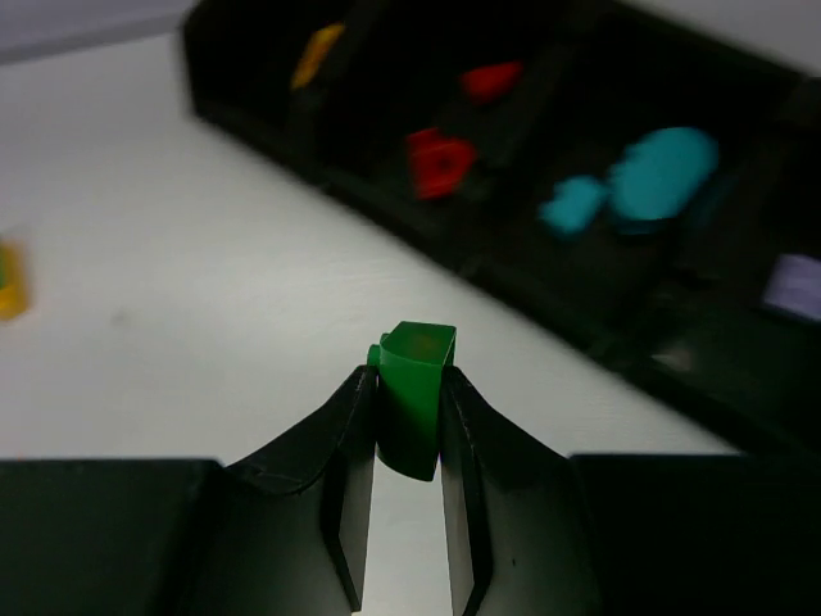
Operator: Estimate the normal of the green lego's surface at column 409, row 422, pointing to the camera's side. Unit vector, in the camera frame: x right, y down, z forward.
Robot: x=-0.34, y=0.28, z=-0.90
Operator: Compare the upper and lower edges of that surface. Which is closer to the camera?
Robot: Upper.
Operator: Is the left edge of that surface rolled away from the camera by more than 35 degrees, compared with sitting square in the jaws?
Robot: Nope.
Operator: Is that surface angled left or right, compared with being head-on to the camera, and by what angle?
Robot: 23 degrees left.
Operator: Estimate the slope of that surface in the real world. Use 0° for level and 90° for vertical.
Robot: 26 degrees.
